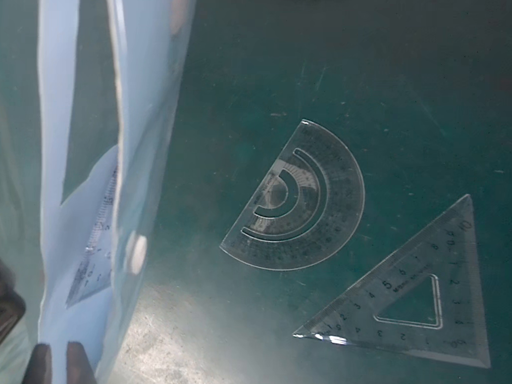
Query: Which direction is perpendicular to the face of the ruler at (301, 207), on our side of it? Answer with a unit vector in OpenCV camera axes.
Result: [-0.05, -0.03, -1.00]
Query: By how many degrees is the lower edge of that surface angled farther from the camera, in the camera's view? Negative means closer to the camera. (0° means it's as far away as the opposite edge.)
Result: 0
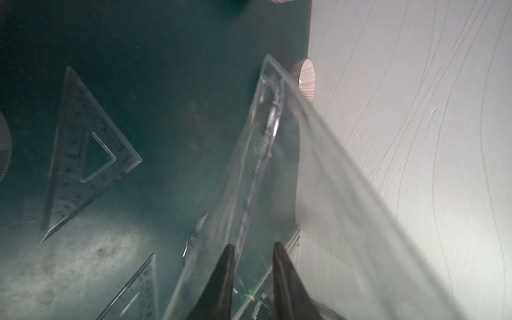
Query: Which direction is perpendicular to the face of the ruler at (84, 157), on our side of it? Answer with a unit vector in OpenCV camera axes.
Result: [0.84, 0.15, -0.52]
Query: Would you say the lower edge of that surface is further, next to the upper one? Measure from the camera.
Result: Yes.
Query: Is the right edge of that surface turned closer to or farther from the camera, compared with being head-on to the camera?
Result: Farther.
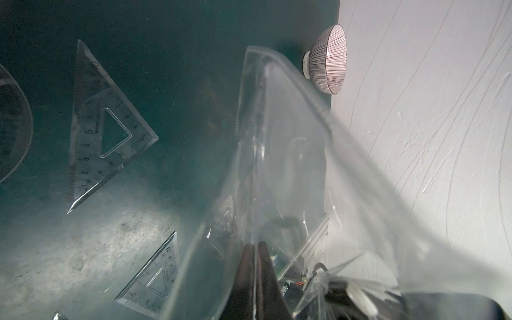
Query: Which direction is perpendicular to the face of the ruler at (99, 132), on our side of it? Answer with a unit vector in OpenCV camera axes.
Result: [0.76, 0.17, -0.63]
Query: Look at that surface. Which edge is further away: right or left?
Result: Right.
